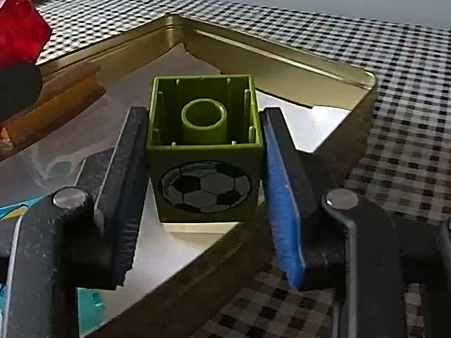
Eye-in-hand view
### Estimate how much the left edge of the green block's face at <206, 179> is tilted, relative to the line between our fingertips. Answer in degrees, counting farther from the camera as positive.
-1

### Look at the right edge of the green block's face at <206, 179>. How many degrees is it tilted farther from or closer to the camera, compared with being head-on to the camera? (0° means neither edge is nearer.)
3° farther from the camera

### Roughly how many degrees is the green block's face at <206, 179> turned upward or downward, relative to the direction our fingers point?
11° downward

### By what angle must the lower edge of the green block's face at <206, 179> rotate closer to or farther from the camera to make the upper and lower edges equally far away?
turn it 50° closer to the camera

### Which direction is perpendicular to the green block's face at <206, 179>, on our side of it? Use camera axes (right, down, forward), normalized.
x=0.07, y=0.74, z=-0.67

